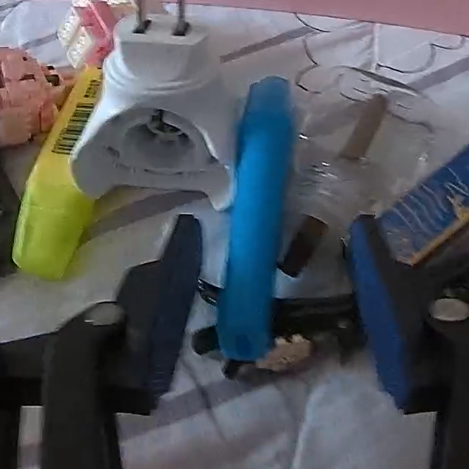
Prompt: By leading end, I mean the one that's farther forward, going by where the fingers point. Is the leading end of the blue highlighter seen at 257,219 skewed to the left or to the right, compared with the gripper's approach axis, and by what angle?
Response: Right by 5 degrees.

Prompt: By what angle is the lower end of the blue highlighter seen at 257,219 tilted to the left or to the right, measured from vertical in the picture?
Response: Left by 7 degrees.

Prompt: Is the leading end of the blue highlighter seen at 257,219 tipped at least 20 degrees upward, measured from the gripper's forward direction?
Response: Yes.

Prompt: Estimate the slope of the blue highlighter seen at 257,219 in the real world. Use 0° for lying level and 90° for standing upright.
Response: 4 degrees.

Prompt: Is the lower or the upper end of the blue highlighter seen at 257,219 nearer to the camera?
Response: Lower.

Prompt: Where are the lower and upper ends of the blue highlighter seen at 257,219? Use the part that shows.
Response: 240,361 and 273,76

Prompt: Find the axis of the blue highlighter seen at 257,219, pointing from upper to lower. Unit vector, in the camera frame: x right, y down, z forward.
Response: x=-0.13, y=0.85, z=-0.51

